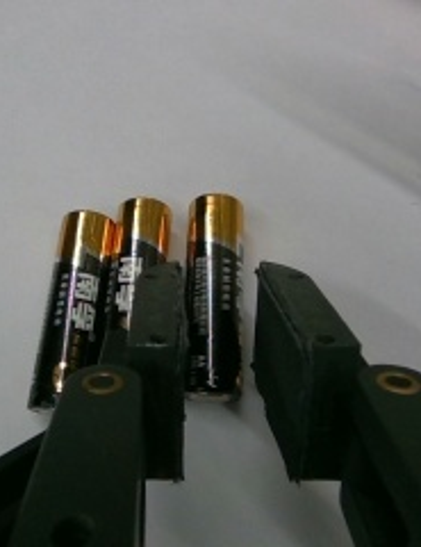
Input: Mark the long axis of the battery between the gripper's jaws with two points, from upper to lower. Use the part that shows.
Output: 215,194 and 213,399
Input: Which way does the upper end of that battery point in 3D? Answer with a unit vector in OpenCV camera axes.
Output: [0.01, -0.92, 0.39]
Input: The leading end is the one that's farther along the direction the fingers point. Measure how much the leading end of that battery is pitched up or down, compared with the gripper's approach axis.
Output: up by 49°
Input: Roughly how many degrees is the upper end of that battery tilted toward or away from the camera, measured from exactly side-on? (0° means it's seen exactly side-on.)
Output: away from the camera by 21°
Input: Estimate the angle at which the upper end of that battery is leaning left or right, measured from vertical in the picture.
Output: right by 1°
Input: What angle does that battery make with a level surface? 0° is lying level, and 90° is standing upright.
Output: 2°
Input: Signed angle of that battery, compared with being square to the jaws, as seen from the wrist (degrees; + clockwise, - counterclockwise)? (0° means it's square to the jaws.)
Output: 3
